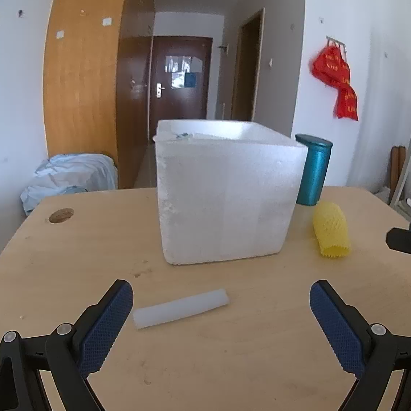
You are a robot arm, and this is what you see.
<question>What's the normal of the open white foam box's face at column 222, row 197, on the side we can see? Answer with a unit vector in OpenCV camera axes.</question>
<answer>(0.18, 0.49, -0.85)</answer>
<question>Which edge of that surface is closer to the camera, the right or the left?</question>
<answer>Left</answer>
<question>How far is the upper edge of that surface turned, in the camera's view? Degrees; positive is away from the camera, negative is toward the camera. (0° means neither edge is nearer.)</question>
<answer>-28</answer>
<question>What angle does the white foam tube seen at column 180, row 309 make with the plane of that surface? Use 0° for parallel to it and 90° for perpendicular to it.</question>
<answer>11 degrees</answer>
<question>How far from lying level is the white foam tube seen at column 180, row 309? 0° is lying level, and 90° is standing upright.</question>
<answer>0 degrees</answer>
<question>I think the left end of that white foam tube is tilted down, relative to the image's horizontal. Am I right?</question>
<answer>Yep</answer>
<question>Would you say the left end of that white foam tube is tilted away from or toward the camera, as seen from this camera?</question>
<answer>Toward</answer>
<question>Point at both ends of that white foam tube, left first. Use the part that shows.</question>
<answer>column 133, row 320 and column 228, row 295</answer>
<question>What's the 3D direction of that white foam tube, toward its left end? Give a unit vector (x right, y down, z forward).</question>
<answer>(-0.93, 0.14, -0.34)</answer>
